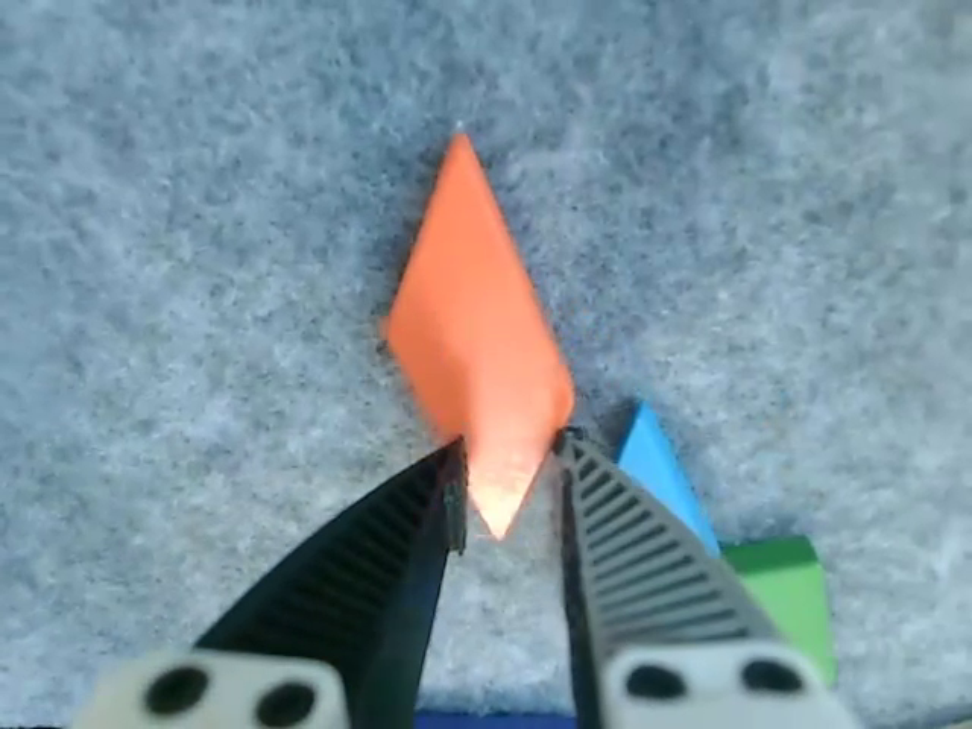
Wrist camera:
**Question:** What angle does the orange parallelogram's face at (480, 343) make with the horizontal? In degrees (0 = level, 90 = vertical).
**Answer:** 1°.

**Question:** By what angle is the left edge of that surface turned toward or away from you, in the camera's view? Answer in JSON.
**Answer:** {"direction": "away", "degrees": 6}

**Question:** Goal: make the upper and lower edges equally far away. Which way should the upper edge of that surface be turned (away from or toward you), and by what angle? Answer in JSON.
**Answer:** {"turn": "away", "degrees": 25}

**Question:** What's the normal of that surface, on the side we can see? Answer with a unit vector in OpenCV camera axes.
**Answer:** [-0.09, 0.45, -0.89]

